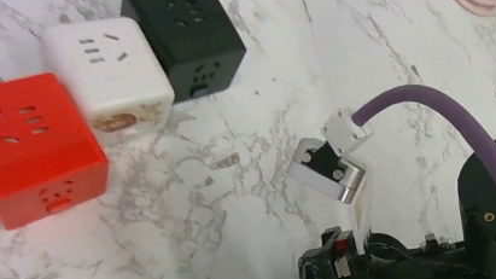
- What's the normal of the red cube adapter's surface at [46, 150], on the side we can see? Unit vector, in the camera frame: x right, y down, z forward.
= [0.29, -0.42, -0.86]
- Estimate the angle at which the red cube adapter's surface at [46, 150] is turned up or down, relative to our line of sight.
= 23 degrees up
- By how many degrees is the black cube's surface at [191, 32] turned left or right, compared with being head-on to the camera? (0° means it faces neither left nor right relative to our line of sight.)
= 17 degrees right
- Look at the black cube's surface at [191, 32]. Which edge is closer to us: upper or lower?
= the lower edge
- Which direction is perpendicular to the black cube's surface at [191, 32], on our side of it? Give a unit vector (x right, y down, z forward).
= [0.30, -0.43, -0.85]
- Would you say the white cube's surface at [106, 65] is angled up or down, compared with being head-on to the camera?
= up
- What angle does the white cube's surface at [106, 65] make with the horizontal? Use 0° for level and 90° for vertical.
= 1 degree
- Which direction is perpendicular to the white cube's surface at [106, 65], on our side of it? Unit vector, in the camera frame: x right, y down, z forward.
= [0.29, -0.41, -0.86]
